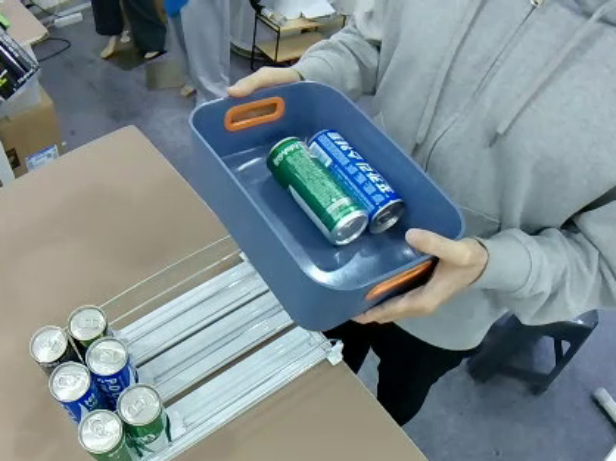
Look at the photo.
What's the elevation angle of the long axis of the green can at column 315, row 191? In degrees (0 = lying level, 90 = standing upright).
3°.
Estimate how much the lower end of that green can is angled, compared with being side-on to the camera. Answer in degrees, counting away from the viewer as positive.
-29
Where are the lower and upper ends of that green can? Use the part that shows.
column 354, row 239 and column 275, row 145
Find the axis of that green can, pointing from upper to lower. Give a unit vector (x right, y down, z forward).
x=0.55, y=0.71, z=-0.44
